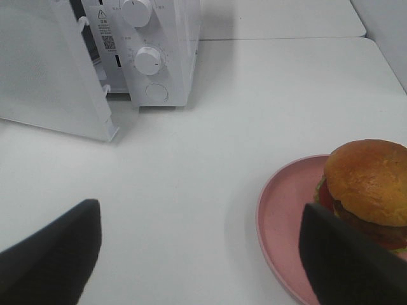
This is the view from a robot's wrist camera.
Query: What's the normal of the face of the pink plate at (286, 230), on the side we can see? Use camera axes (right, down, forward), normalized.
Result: [-0.02, -0.65, -0.76]
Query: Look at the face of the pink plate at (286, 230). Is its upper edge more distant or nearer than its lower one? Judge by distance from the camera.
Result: More distant
